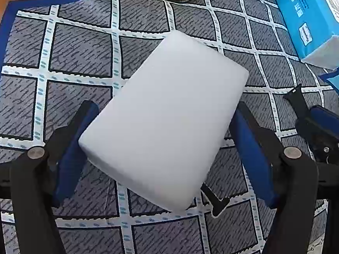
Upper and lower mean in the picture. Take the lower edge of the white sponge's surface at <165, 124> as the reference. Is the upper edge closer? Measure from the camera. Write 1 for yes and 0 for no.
0
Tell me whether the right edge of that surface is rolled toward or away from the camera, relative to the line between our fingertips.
away
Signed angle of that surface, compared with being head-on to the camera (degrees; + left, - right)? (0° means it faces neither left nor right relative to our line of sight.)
-12
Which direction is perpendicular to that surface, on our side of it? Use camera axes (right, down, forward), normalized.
(0.21, -0.34, -0.92)
